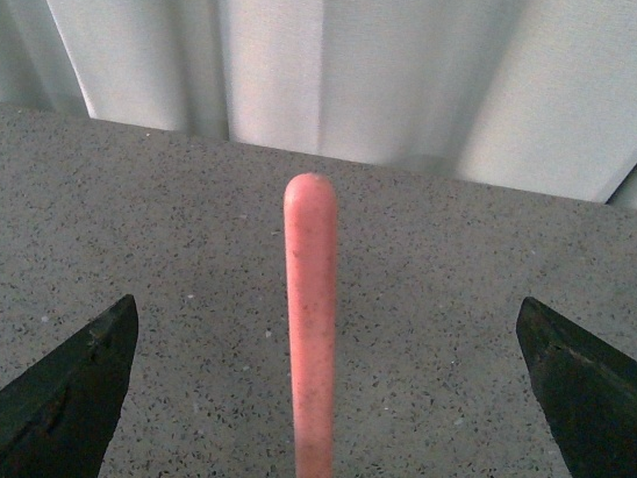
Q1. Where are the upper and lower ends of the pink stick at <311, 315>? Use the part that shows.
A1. <309, 173> and <314, 477>

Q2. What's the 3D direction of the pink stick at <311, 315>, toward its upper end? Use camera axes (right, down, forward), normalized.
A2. [0.00, -0.89, -0.47]

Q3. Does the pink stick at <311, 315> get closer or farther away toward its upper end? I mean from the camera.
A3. closer

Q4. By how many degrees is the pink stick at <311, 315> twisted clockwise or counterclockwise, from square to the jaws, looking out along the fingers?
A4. 3° CCW

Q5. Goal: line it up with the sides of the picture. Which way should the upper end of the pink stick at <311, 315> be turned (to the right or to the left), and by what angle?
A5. turn it 1° right

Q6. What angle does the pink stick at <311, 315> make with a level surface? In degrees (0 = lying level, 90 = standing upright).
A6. 63°

